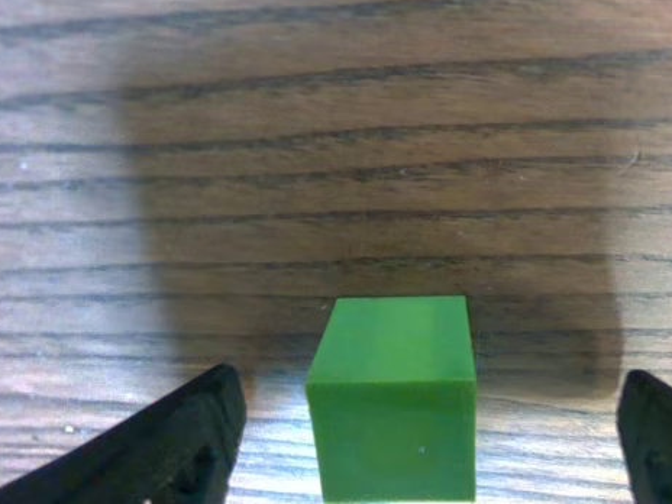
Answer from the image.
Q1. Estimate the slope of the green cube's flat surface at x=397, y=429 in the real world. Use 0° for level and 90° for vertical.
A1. 3 deg

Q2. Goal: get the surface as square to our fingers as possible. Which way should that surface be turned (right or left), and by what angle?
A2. turn it left by 2 deg

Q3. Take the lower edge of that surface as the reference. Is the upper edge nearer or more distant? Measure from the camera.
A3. nearer

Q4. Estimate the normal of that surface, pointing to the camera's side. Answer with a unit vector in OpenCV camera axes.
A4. [-0.16, 0.33, -0.93]

